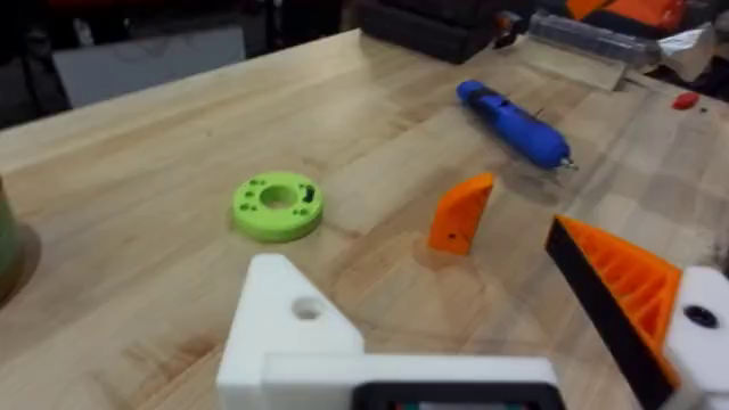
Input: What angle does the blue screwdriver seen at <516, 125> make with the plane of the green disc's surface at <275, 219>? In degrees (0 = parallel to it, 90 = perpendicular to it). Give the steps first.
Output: Ends: right <573, 170>; left <461, 82>
Axis, left to right (right, down, forward): x=0.41, y=0.64, z=-0.66
Other normal: x=0.09, y=-0.74, z=-0.66
Result: 0 deg
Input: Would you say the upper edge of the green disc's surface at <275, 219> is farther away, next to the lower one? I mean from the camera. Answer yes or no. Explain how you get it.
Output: Normal (right, down, forward): x=0.09, y=-0.74, z=-0.66
Result: Yes
